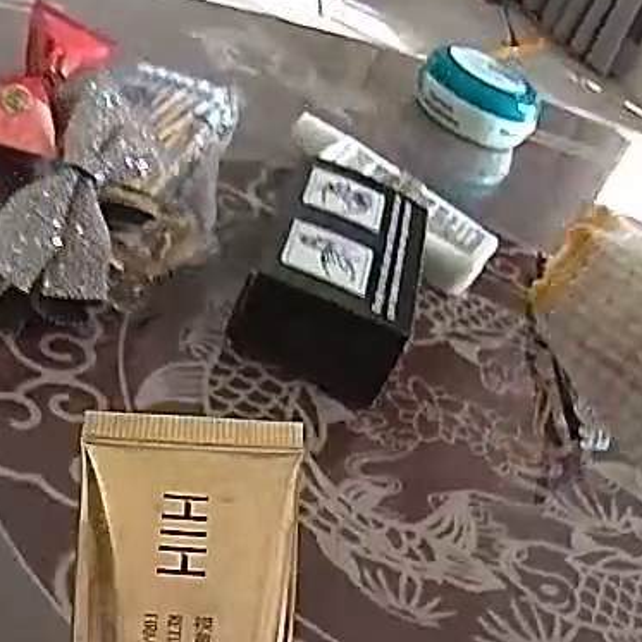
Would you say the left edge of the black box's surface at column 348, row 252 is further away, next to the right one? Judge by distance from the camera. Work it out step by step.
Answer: Normal (right, down, forward): (0.36, -0.75, -0.56)
Result: no
